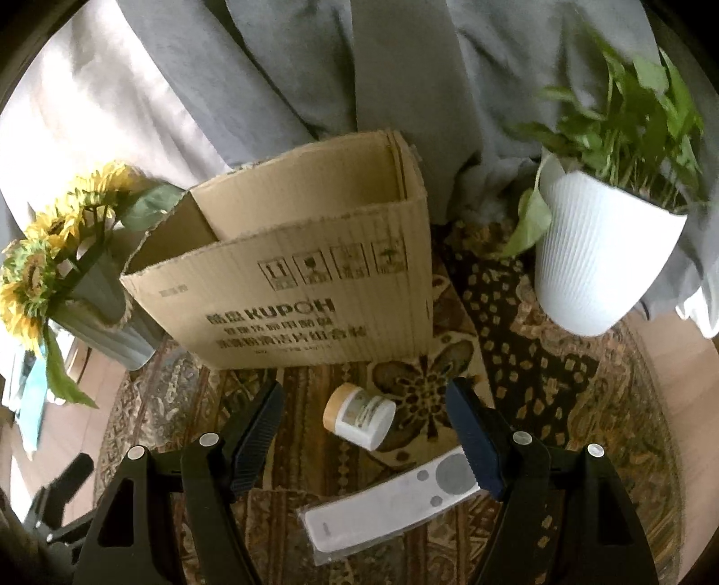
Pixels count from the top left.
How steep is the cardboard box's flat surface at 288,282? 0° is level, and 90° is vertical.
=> 87°
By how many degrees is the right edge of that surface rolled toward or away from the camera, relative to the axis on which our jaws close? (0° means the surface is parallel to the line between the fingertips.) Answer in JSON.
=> {"direction": "none", "degrees": 0}
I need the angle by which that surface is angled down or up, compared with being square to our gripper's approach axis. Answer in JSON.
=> {"direction": "down", "degrees": 37}
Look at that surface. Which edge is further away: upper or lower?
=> Lower
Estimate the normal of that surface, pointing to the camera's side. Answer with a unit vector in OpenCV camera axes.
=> x=-0.01, y=0.75, z=-0.66
